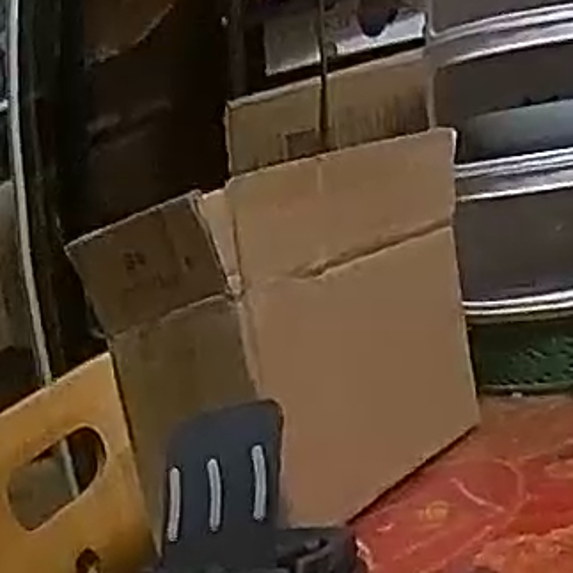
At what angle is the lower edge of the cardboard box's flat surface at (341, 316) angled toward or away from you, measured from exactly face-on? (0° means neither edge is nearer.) toward by 8°
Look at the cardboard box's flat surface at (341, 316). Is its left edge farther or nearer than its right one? nearer
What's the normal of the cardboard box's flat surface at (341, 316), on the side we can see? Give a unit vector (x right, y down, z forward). [0.75, -0.11, -0.66]
